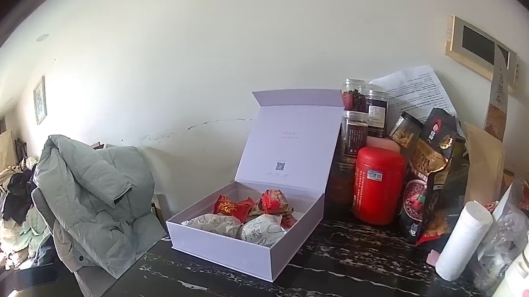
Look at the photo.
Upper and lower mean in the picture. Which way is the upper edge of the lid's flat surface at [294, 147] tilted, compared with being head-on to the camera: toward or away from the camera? away from the camera
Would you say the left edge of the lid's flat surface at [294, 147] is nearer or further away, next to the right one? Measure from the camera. further away
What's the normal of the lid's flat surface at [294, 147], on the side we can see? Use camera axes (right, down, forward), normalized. x=-0.44, y=-0.45, z=-0.78
